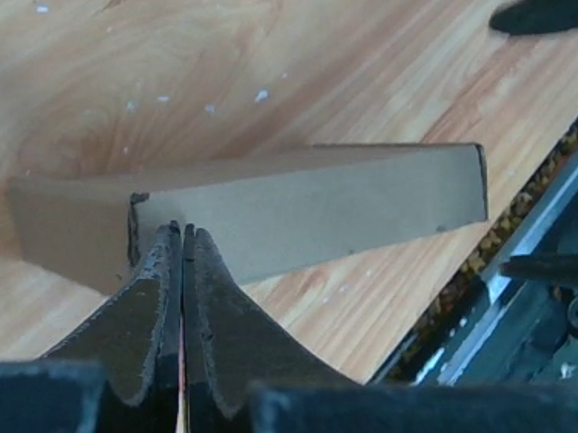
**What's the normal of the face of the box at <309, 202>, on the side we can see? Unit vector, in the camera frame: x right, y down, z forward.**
x=0.65, y=0.05, z=-0.76

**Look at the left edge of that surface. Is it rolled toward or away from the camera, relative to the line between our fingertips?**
toward the camera

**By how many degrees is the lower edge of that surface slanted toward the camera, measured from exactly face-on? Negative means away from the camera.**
-3

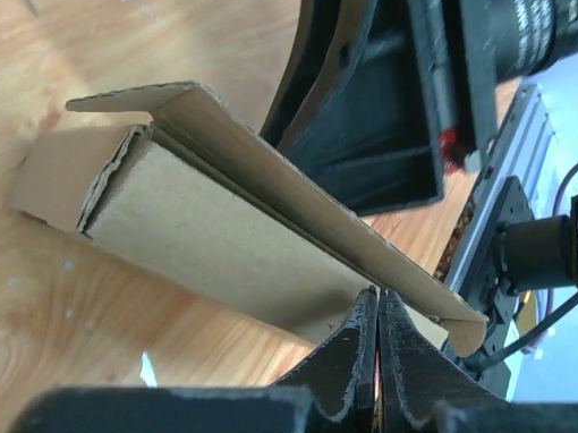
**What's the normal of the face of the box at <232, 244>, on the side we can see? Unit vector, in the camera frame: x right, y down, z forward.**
x=0.41, y=0.31, z=-0.86

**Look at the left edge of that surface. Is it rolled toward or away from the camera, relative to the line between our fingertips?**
toward the camera

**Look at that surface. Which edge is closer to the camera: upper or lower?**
the upper edge

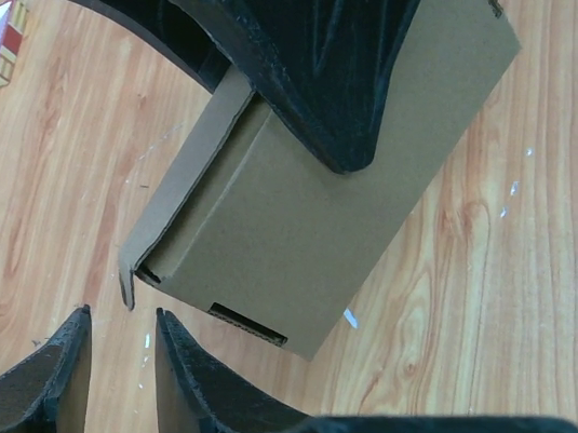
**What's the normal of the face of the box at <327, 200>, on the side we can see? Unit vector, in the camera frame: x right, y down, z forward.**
x=0.66, y=0.30, z=-0.69

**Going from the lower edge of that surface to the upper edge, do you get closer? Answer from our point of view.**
yes

